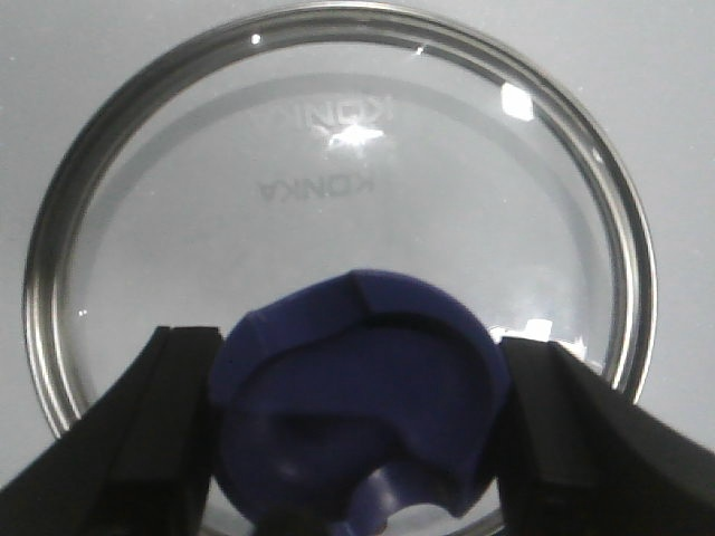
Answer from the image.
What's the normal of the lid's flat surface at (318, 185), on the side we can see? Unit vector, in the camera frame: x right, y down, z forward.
x=0.04, y=0.18, z=-0.98

